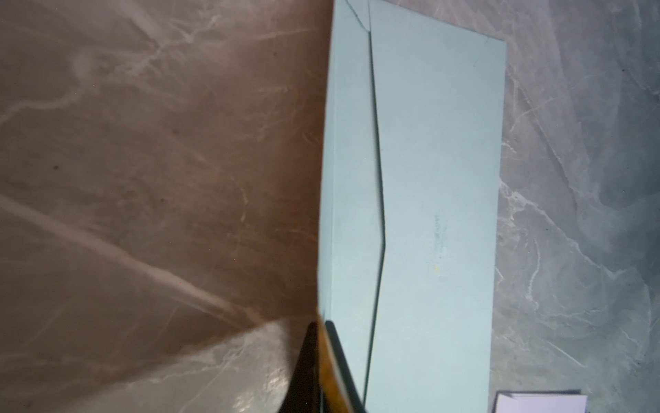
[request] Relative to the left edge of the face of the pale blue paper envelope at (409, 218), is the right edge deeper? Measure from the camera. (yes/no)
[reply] Yes
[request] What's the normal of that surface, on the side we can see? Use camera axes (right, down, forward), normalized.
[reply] (0.36, 0.07, -0.93)
